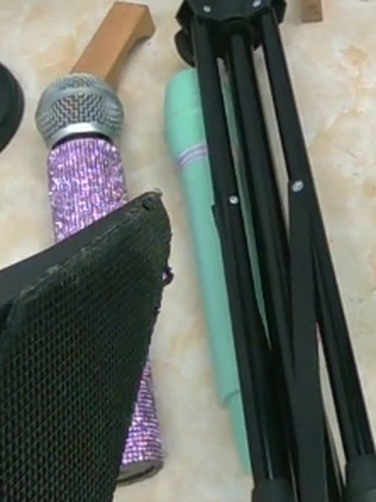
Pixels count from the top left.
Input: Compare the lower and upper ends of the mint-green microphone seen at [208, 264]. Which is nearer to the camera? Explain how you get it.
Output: Ends: lower [244, 471]; upper [177, 71]
Axis, upper to lower (right, down, forward): [0.15, 0.89, -0.42]
Result: lower
